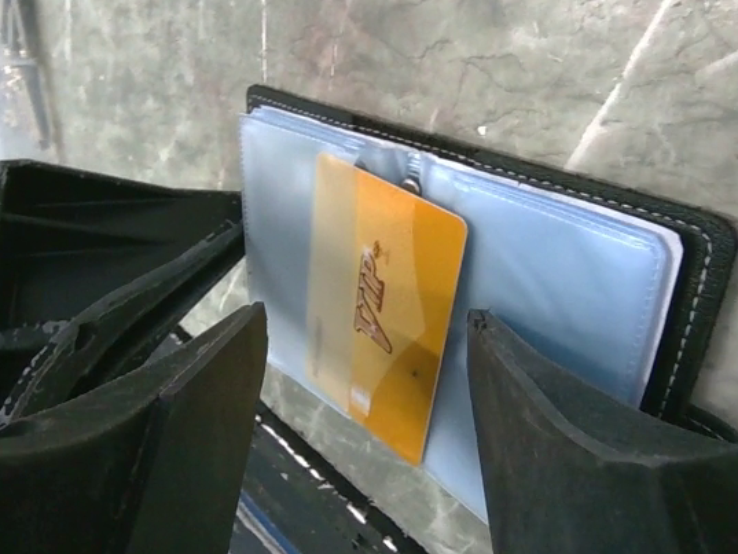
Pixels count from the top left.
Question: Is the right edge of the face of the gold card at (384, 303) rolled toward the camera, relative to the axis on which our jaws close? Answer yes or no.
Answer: yes

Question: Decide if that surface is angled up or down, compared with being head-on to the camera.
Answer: down

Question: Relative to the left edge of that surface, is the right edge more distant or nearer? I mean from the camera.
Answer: nearer

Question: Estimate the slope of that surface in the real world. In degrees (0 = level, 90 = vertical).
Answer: 2°

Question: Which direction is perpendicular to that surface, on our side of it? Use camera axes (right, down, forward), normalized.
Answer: (-0.72, 0.31, -0.62)

